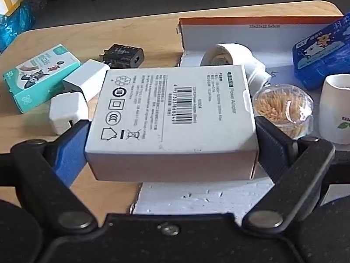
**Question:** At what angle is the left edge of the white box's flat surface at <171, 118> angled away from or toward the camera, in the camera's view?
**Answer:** 5 degrees away

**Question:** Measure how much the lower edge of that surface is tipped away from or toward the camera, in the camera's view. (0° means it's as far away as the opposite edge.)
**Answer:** 37 degrees toward

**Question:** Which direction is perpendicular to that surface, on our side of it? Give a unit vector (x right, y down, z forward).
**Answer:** [-0.07, -0.56, -0.83]

